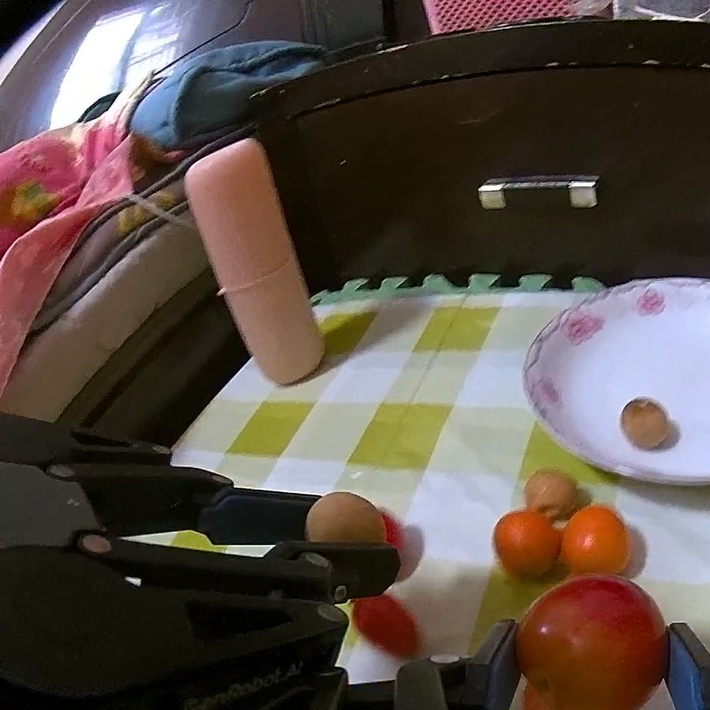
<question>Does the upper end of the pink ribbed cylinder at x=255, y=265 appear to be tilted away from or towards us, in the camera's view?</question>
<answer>Towards.</answer>
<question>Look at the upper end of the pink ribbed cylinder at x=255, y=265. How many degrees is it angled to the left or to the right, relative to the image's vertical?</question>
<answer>Left by 18 degrees.</answer>
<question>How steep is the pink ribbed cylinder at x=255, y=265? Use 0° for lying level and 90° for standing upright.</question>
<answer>84 degrees.</answer>
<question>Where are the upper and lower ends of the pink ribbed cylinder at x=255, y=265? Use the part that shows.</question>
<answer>x=222, y=148 and x=297, y=382</answer>
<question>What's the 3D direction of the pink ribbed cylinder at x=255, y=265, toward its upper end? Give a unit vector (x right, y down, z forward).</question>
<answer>[-0.28, -0.82, -0.49]</answer>
